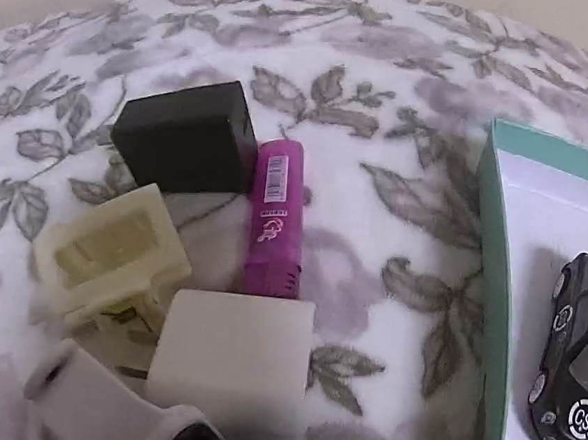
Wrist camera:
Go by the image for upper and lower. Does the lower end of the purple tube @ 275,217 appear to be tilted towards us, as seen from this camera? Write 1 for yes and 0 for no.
1

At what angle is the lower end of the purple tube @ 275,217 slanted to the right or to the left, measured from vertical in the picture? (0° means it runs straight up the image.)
To the left by 4 degrees.

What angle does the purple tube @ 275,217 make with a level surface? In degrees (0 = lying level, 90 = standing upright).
0 degrees.

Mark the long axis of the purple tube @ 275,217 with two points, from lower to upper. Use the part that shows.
268,296 and 279,138

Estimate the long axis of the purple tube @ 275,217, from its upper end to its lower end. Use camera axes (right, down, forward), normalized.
x=-0.04, y=0.77, z=-0.63

